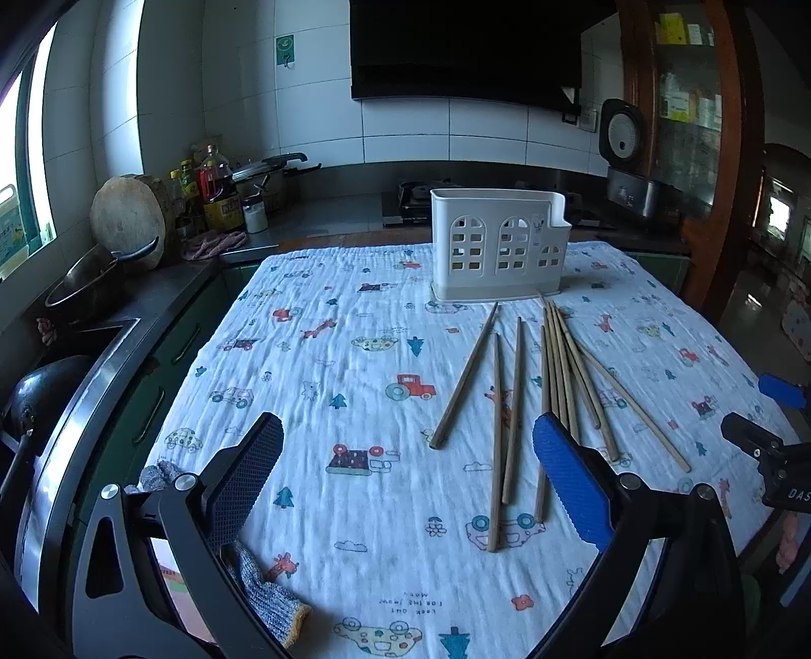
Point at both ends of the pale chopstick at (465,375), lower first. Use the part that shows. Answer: (431,447) and (496,301)
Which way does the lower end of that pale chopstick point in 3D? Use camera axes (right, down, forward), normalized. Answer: [-0.43, 0.54, -0.72]
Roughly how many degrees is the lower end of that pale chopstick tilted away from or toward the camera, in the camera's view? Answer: Toward by 49 deg.
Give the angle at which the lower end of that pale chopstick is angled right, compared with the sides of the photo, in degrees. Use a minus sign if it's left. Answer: -24
